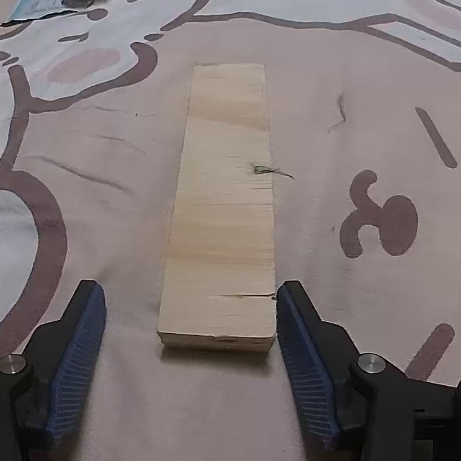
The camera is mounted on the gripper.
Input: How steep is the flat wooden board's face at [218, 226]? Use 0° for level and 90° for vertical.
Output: 4°
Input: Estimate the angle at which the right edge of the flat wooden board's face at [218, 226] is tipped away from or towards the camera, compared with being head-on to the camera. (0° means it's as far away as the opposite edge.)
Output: Towards the camera by 3°
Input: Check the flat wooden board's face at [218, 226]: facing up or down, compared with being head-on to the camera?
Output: Up
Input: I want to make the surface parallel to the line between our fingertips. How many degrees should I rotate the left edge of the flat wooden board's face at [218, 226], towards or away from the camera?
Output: Turn it towards the camera by 6°
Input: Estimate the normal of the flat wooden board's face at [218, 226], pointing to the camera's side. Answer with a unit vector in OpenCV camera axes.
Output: x=-0.02, y=-0.55, z=-0.84
